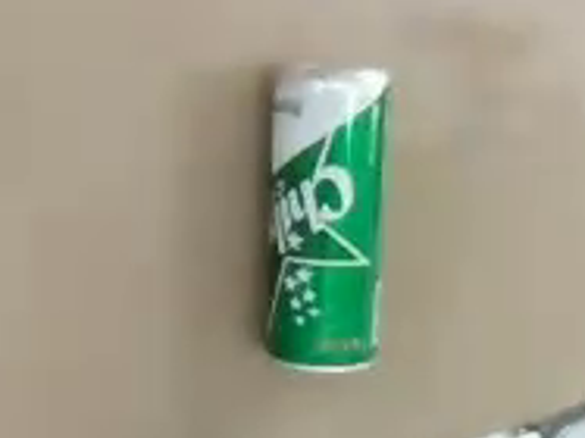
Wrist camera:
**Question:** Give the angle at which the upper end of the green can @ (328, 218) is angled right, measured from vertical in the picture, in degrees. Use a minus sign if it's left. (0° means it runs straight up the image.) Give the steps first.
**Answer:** Ends: upper (338, 65); lower (315, 371)
Result: 4

